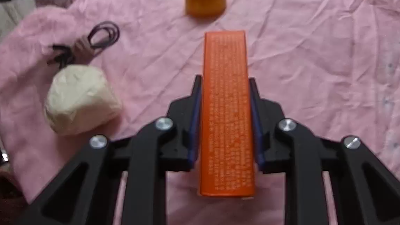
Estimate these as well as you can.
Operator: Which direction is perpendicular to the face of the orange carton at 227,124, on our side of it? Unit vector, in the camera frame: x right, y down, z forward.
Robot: (-0.15, -0.34, -0.93)
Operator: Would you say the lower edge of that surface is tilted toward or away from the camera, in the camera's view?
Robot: Toward the camera.
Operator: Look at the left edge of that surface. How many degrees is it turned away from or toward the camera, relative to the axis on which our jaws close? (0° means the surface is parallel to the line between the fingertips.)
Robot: Away from the camera by 3°.
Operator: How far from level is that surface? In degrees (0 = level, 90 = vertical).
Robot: 3°.
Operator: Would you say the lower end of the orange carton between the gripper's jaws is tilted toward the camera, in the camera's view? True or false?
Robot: True.
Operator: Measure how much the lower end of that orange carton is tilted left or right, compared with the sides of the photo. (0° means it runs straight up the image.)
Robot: Right by 2°.
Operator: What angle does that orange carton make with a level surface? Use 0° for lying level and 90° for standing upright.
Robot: 3°.
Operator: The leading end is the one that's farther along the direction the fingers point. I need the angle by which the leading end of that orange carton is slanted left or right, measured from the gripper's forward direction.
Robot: Left by 1°.
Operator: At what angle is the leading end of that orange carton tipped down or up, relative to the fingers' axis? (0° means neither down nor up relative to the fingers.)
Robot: Up by 34°.
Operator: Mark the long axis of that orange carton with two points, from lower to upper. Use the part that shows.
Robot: 229,197 and 224,31
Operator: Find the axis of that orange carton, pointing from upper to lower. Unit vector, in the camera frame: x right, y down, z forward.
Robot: (-0.04, 0.94, -0.34)
